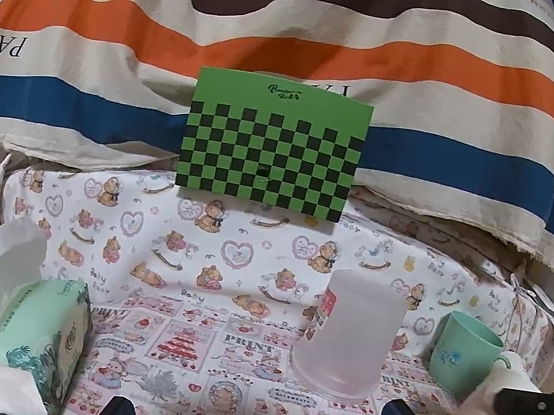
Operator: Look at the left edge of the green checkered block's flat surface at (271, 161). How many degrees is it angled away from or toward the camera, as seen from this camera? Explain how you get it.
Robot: Normal (right, down, forward): (0.00, 0.19, -0.98)
Result: away by 1°
